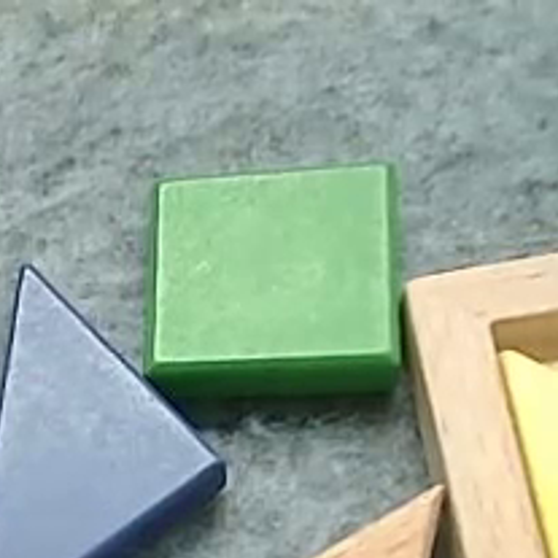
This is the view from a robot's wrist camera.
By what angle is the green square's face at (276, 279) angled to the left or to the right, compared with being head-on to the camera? 0 degrees.
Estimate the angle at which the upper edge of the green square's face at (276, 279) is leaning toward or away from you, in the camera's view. 35 degrees away.
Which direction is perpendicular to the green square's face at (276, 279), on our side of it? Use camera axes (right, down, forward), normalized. x=0.00, y=-0.58, z=-0.81
